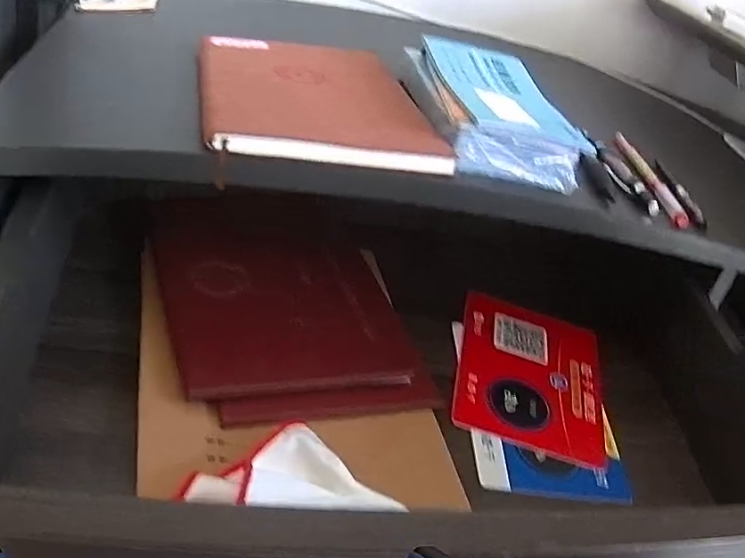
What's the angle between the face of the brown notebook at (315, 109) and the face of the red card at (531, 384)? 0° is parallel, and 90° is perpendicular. 1 degree
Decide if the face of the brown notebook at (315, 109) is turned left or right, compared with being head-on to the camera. right
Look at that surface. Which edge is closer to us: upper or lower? lower
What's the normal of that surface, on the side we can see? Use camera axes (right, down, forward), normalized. (0.22, -0.79, -0.57)
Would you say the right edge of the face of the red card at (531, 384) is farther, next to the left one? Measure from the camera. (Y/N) Y
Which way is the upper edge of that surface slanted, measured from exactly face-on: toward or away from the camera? away
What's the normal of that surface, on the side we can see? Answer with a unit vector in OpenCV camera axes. (0.21, -0.78, -0.59)
